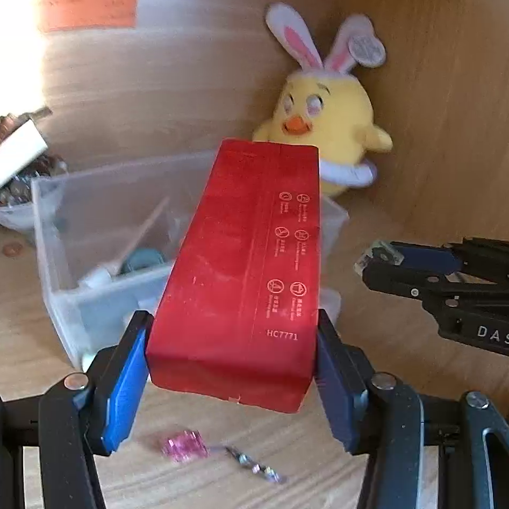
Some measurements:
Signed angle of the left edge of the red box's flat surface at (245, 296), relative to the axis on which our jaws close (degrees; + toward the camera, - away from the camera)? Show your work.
Normal (right, down, forward): (0.10, -0.50, -0.86)
Line between the fingertips: (1.00, 0.00, 0.08)
Result: 2

